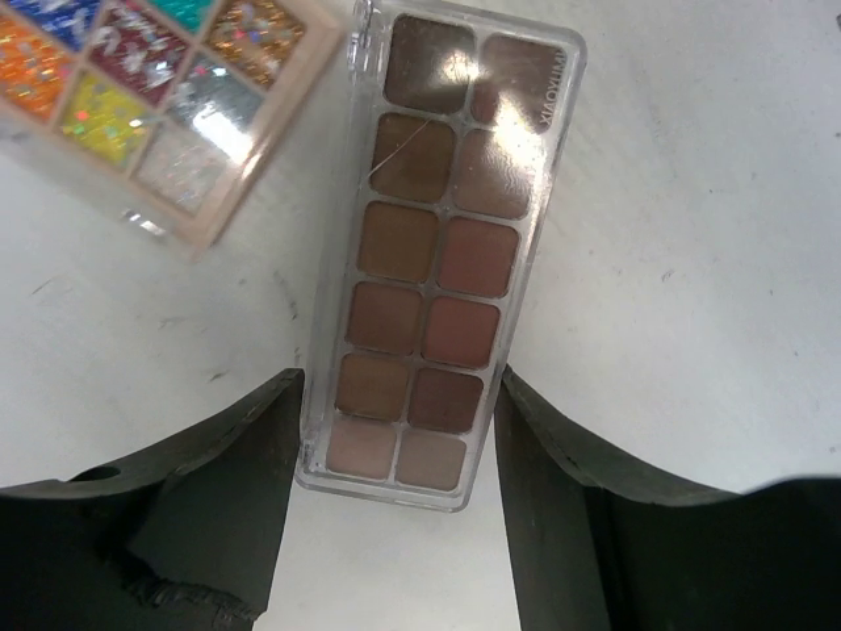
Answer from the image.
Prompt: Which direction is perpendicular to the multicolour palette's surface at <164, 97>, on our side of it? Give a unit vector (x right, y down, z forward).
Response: [0.08, 0.44, -0.89]

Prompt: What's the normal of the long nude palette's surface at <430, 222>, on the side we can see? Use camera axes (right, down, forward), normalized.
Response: [-0.04, 0.31, -0.95]

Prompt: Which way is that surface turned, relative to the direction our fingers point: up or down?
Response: Up

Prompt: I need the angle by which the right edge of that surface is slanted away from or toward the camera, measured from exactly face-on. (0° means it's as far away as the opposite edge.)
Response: 1 deg toward

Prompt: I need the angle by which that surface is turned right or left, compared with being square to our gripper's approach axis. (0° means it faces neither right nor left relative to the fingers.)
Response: 3 deg left

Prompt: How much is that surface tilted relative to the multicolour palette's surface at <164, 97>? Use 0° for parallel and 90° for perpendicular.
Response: 11 deg

